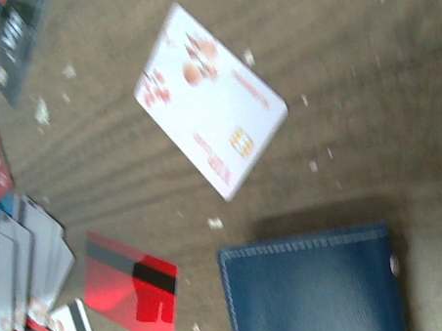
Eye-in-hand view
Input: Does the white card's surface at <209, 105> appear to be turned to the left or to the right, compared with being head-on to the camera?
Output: Left
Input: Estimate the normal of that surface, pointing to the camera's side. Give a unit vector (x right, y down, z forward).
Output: [-0.67, -0.03, -0.75]
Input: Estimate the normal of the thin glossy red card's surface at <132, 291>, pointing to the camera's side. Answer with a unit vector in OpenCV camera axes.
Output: [-0.66, -0.02, -0.75]
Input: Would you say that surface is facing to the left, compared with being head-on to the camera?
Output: Yep
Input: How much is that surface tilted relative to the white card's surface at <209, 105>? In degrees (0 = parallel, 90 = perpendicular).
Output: 0°
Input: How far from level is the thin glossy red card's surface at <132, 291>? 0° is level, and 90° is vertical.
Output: 0°
